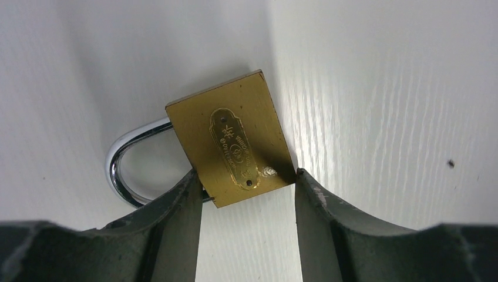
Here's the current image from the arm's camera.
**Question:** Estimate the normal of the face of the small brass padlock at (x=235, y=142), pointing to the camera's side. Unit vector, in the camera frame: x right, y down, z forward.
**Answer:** [0.06, 0.29, -0.96]

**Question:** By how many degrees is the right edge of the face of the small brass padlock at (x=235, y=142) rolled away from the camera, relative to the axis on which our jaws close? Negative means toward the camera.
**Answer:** 4

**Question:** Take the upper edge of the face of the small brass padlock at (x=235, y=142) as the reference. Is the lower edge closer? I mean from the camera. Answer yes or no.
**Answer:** no

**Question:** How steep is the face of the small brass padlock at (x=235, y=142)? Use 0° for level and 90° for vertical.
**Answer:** 3°

